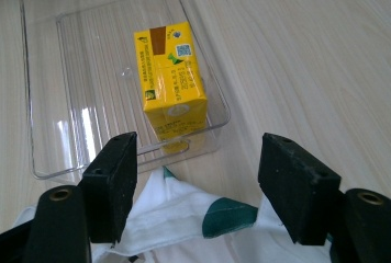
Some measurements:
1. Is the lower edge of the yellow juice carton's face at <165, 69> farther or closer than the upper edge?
Closer
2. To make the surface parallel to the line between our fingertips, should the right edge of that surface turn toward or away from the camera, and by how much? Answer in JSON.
{"turn": "away", "degrees": 6}
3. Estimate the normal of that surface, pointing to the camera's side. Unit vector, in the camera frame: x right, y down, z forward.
x=-0.02, y=-0.34, z=-0.94
